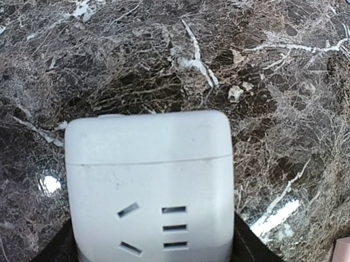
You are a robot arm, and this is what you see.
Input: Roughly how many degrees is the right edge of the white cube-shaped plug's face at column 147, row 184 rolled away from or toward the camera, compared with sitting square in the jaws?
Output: 0°
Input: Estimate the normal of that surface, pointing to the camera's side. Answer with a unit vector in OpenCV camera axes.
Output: x=0.08, y=0.00, z=-1.00
